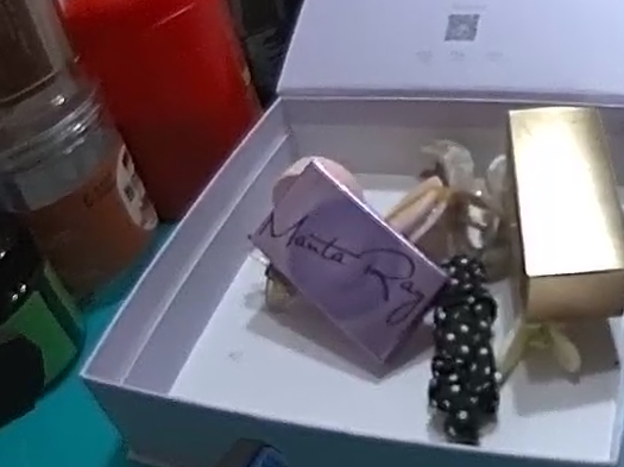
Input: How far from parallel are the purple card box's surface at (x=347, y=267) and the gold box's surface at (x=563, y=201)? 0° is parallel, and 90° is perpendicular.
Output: 31°
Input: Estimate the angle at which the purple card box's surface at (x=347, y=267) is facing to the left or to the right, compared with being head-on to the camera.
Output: 21° left
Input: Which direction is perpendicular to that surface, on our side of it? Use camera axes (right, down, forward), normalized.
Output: x=-0.39, y=-0.15, z=-0.91
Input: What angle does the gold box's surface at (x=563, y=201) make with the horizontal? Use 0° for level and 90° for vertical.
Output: 10°
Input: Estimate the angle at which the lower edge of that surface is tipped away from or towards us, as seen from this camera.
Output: 41° towards
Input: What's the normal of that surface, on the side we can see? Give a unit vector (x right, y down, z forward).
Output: x=-0.23, y=-0.63, z=-0.74
